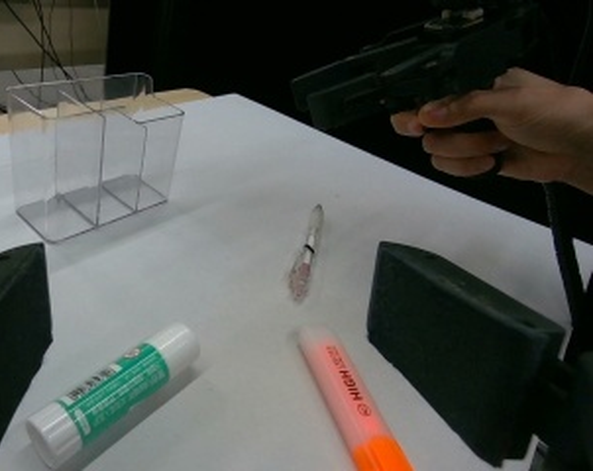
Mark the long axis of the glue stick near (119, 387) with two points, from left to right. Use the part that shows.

(35, 447) and (194, 334)

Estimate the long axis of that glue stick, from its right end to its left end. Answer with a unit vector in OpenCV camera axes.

x=-0.50, y=0.34, z=-0.80

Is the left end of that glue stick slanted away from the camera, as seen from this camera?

no

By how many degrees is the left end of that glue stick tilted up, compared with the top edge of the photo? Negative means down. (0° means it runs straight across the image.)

-36

